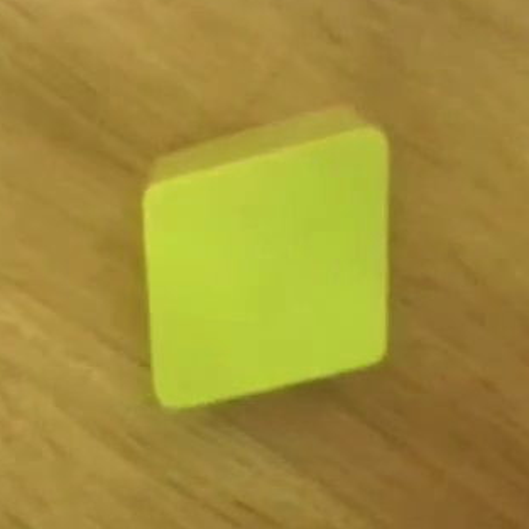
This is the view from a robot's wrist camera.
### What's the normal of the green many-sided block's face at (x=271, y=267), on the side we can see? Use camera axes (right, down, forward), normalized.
[0.00, 0.21, -0.98]

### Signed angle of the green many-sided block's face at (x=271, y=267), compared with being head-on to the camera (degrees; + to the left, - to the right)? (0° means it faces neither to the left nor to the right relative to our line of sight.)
0

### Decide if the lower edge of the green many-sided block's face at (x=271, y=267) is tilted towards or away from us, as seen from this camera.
away

